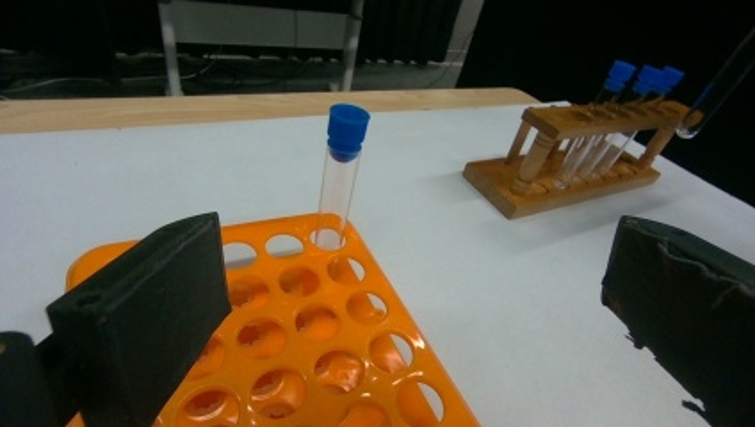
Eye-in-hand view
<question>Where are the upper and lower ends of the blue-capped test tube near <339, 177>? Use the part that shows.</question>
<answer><352, 104> and <326, 248></answer>
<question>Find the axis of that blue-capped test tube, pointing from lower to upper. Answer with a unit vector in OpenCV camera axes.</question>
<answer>x=0.21, y=-0.76, z=-0.62</answer>
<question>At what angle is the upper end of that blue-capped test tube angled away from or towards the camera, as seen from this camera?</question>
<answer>36° towards</answer>
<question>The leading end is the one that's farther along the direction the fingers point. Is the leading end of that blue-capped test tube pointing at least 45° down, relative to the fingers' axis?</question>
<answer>yes</answer>
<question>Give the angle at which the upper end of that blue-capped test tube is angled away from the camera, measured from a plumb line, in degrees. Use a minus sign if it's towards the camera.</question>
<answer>0</answer>
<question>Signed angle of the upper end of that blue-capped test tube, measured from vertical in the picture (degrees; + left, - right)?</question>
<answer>-10</answer>
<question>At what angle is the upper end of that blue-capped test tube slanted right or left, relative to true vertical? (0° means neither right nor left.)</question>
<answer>0°</answer>
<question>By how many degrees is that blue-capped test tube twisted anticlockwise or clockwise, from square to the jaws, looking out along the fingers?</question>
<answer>13° clockwise</answer>
